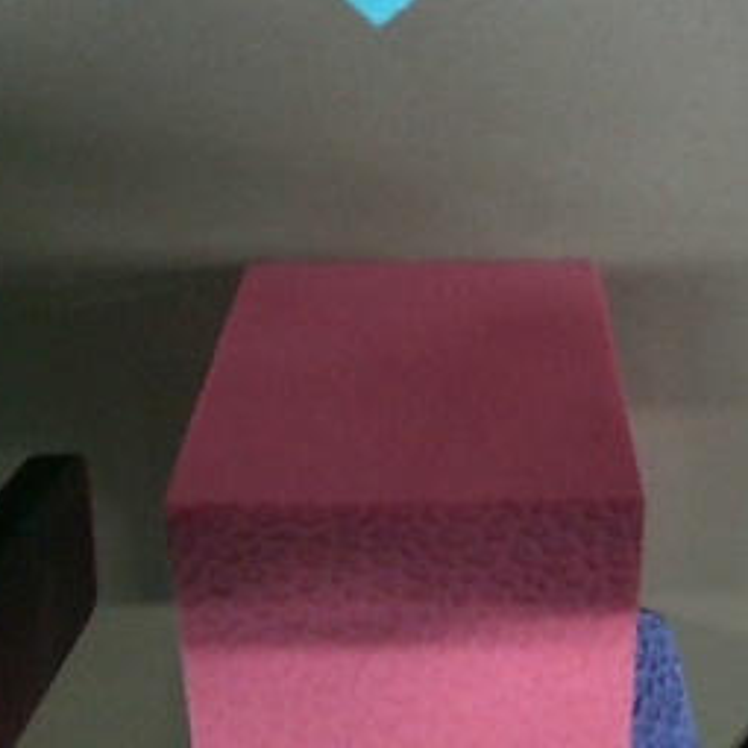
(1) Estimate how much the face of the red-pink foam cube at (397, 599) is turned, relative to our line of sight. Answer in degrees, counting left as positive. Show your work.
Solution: Normal (right, down, forward): x=-0.07, y=0.54, z=-0.84
Result: 4
